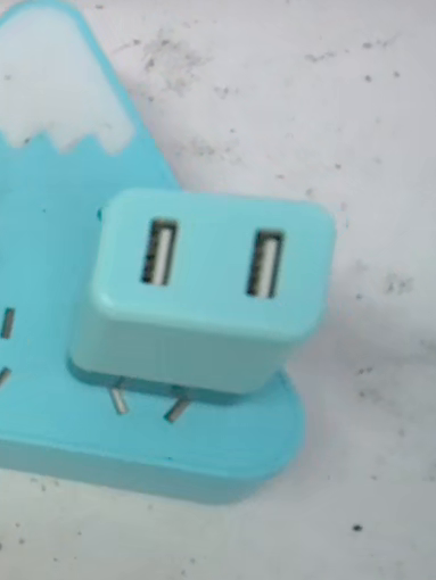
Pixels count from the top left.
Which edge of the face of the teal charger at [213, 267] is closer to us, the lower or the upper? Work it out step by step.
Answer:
Normal (right, down, forward): (0.22, -0.37, -0.90)
Result: the lower edge
